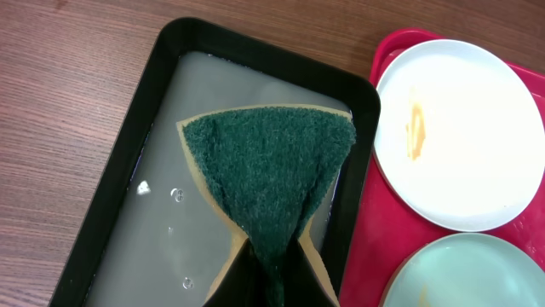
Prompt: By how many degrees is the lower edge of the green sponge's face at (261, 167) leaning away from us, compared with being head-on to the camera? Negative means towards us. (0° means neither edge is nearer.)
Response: -2

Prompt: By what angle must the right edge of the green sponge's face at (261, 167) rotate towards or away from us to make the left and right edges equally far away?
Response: Turn it away from us by 2 degrees

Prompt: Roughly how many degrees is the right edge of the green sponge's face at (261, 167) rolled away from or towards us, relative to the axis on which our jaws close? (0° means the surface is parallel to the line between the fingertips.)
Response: 0 degrees

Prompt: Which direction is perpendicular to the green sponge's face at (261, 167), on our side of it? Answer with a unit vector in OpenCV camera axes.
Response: (0.00, -0.09, -1.00)

